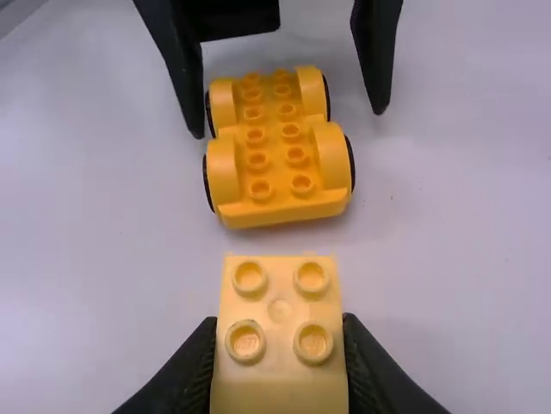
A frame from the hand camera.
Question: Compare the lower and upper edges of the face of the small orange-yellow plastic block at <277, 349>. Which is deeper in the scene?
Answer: Upper

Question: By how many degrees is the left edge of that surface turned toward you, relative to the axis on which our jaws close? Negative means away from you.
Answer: -1

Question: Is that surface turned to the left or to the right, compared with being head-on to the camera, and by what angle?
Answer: Left by 2°

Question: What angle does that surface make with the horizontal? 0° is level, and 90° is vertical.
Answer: 7°

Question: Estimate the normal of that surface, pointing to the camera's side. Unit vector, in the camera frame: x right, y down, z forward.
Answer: [-0.04, -0.55, -0.84]

